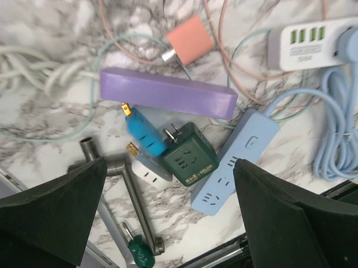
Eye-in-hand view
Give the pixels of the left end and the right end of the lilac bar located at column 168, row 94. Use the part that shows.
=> column 99, row 82 and column 235, row 105
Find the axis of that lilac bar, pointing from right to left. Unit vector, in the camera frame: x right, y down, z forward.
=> x=-0.99, y=-0.16, z=-0.05
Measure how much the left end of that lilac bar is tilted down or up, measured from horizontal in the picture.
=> 10° up.
